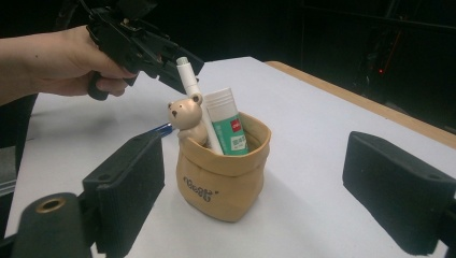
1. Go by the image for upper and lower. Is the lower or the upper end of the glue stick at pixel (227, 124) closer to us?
upper
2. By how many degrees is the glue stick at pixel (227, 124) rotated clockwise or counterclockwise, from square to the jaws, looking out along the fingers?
counterclockwise by 20 deg
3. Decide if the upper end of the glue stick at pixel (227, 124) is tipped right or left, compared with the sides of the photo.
left
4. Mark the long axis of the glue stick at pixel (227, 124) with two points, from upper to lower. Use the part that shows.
(215, 91) and (238, 156)
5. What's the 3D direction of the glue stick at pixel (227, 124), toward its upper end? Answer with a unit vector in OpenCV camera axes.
[-0.33, -0.92, -0.21]
